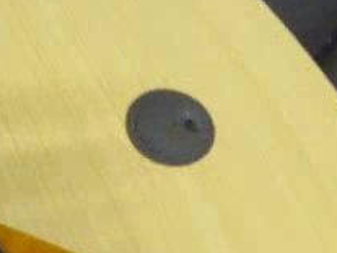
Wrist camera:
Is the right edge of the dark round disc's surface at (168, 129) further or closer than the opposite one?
Further
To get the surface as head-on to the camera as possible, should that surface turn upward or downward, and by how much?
Turn it 30° downward
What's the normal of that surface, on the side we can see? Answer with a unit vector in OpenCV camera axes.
x=0.39, y=-0.47, z=-0.79
